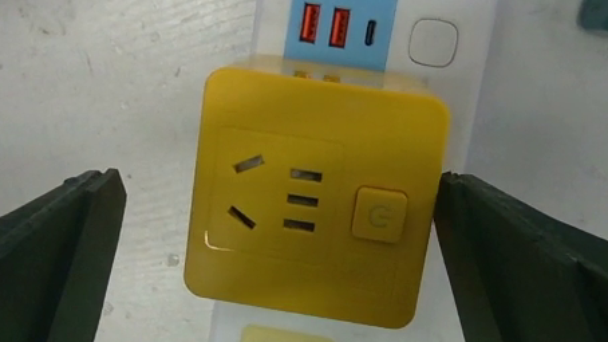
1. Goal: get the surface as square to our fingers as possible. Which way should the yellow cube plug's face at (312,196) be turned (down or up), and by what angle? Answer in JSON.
{"turn": "down", "degrees": 42}
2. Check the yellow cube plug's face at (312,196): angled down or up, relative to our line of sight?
down
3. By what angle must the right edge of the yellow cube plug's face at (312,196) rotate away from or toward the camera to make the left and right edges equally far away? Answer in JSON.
{"turn": "away", "degrees": 3}
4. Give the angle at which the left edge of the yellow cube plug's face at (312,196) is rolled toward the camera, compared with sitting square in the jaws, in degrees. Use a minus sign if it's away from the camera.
-5
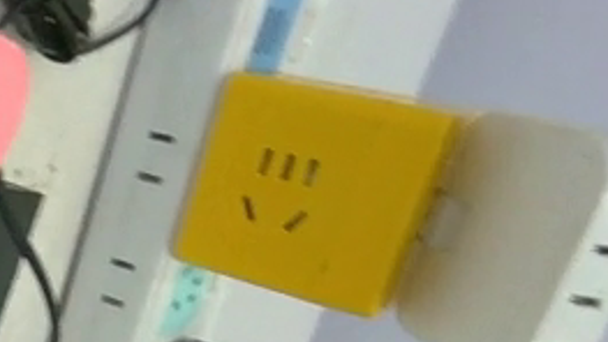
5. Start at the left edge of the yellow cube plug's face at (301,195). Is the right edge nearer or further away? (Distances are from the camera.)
nearer
